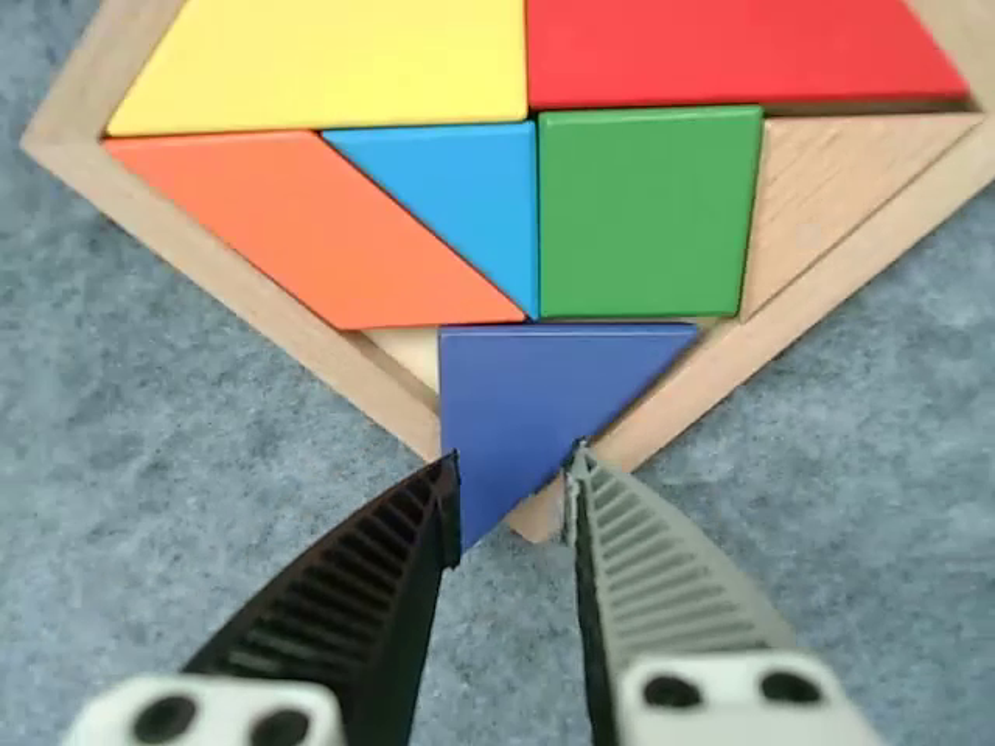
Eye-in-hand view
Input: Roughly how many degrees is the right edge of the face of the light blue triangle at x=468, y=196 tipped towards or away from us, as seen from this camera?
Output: 4° towards
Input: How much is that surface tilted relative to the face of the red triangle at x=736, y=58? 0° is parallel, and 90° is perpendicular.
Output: 2°
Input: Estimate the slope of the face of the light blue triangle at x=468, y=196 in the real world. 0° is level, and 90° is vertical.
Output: 2°
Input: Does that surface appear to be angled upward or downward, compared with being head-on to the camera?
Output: Down
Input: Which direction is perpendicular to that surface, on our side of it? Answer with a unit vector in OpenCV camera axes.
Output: [-0.03, 0.46, -0.89]
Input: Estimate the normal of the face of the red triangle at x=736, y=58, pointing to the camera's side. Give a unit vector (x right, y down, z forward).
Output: [-0.01, 0.44, -0.90]
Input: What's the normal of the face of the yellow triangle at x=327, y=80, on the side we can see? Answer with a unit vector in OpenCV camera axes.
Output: [-0.03, 0.41, -0.91]
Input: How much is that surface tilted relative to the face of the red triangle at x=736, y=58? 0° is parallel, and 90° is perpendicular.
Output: 2°
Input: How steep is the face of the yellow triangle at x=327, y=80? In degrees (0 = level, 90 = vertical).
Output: 1°
